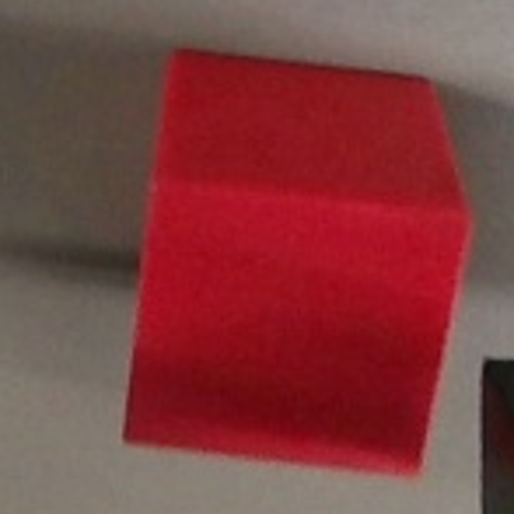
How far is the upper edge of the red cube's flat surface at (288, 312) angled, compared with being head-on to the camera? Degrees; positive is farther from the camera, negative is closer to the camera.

-33

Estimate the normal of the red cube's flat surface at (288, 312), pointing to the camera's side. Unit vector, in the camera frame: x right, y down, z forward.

[0.00, 0.50, -0.86]

